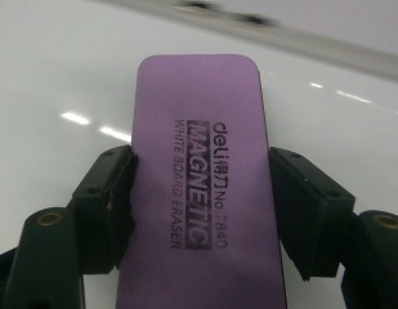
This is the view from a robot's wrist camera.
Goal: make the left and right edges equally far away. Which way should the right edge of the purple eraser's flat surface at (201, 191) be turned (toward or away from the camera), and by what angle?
turn it 3° toward the camera

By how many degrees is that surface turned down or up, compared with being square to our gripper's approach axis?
40° up

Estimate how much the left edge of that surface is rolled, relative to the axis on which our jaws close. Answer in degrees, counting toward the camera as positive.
-3

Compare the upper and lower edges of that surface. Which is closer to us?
the lower edge

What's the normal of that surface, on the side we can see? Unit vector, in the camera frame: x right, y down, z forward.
[0.05, -0.37, -0.93]

